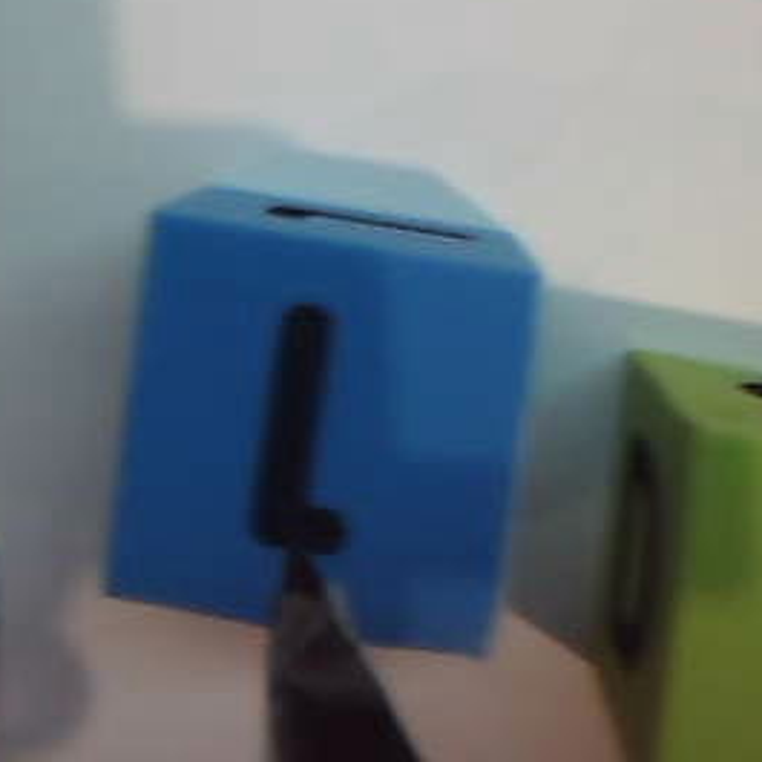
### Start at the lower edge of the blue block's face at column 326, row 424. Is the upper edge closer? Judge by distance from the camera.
Yes

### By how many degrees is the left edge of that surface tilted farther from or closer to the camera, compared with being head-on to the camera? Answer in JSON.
{"direction": "farther", "degrees": 4}

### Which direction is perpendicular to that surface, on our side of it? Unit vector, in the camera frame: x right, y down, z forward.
x=-0.02, y=0.21, z=-0.98

